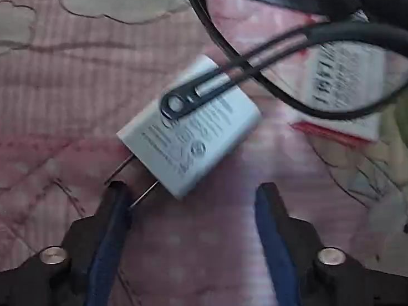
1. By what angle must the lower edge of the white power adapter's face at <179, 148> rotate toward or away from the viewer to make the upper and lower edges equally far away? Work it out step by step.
Normal (right, down, forward): (0.24, 0.07, -0.97)
Result: turn it toward the viewer by 3°
